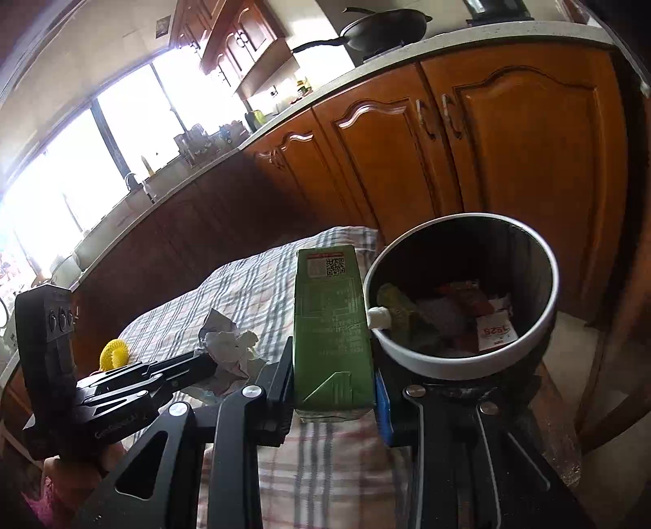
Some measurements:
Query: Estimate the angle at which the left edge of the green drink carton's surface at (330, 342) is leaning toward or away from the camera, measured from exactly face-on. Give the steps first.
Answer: Normal (right, down, forward): [-0.06, -0.65, -0.76]
Result: away by 3 deg
